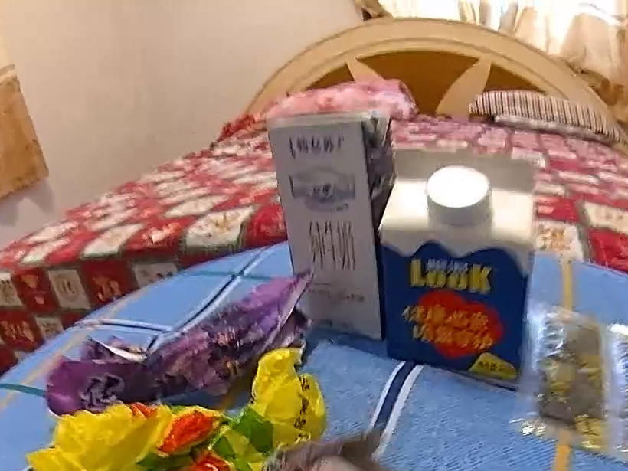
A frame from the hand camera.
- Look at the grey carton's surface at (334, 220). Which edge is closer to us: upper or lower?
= The upper edge
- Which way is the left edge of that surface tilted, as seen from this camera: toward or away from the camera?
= Away from the camera
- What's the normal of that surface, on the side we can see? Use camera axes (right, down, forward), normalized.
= x=-0.49, y=0.27, z=-0.83
